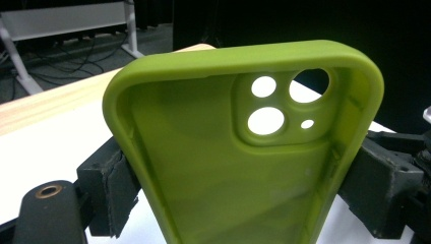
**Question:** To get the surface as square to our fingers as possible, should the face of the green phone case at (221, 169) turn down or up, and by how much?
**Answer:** Turn it 13° up.

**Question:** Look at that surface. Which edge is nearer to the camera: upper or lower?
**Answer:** The upper edge.

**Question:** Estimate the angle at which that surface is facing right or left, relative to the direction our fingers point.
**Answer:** 2° right.

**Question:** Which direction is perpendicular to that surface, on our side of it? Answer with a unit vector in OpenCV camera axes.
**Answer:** [0.03, 0.52, -0.86]

